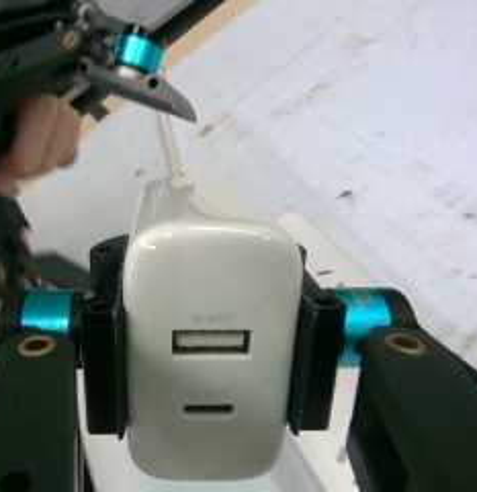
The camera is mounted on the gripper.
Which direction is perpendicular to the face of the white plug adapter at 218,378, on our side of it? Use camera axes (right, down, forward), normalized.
[0.17, 0.28, -0.94]
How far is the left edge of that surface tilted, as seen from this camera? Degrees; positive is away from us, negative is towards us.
-8
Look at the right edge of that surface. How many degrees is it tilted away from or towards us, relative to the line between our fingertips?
2° towards.
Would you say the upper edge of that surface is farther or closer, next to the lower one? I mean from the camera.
Closer.
